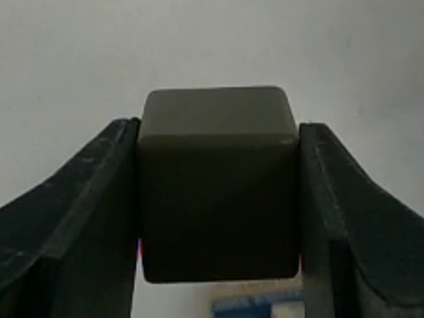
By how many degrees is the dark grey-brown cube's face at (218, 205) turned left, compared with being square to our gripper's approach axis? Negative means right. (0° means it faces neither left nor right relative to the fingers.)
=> -1
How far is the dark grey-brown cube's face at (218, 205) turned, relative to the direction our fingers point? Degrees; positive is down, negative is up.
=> -34
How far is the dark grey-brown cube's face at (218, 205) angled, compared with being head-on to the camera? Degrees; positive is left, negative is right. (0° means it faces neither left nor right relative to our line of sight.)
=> 1
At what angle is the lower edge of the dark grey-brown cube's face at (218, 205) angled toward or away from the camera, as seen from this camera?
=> away by 26°
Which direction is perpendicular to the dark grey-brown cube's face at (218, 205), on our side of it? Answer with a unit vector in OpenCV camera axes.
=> (-0.02, 0.38, -0.92)
